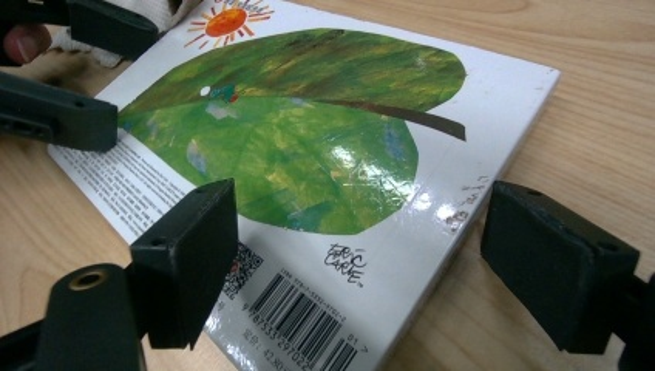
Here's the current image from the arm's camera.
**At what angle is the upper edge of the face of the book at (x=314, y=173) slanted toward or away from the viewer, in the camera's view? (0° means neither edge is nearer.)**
Away by 31°.

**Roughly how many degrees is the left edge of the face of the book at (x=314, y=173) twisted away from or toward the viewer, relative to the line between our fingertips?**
Away by 15°.

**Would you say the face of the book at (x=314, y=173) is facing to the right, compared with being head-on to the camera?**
No.

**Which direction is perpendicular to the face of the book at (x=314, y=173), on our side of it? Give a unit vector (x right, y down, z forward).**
[-0.25, -0.47, -0.85]

